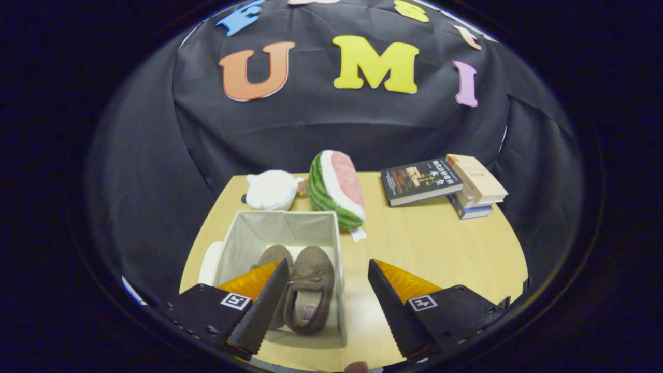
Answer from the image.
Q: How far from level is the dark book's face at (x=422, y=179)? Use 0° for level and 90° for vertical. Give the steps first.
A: Normal (right, down, forward): [-0.34, -0.70, -0.62]
Up: [-0.01, -0.80, -0.60]
Result: 19°
